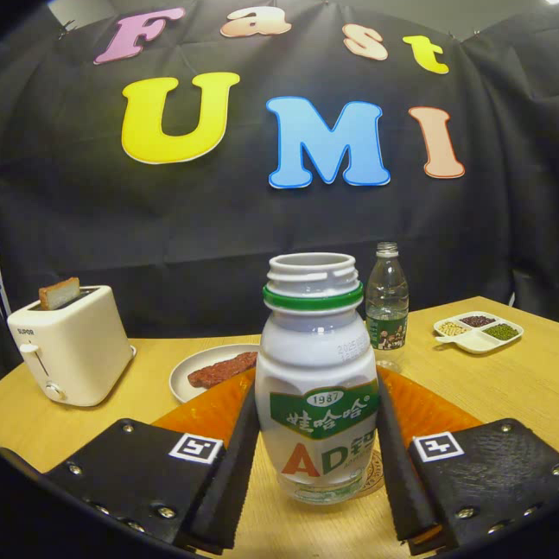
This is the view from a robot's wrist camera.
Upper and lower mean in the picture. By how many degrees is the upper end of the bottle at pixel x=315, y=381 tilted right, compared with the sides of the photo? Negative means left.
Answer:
-2
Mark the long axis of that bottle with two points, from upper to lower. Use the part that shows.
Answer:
x=312, y=253 and x=320, y=504
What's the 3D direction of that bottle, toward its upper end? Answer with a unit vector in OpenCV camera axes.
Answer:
[-0.01, -1.00, -0.02]
